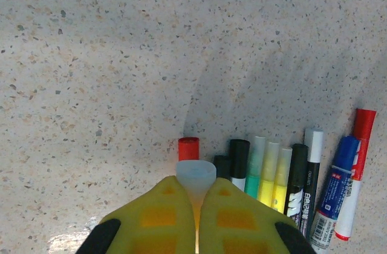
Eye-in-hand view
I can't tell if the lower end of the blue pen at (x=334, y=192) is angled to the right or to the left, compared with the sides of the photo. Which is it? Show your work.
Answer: Ends: lower (x=316, y=252); upper (x=351, y=135)
Result: To the left
